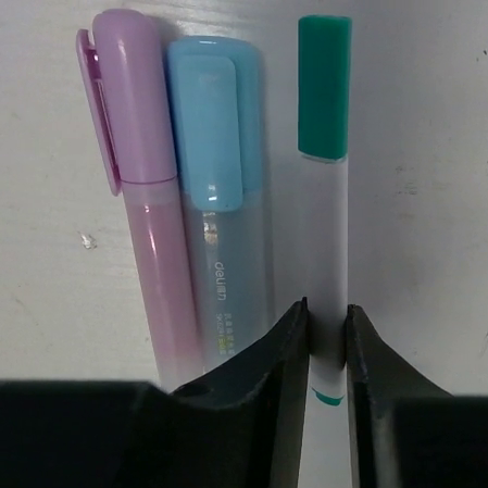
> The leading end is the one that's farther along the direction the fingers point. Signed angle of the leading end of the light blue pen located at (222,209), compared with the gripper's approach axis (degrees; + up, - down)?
71
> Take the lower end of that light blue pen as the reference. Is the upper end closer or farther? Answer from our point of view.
closer
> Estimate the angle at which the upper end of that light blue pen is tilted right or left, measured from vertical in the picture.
6° left
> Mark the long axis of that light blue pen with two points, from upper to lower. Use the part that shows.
(205,36) and (239,365)
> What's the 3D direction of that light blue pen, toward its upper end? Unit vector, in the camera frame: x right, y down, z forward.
(-0.06, -0.88, -0.48)
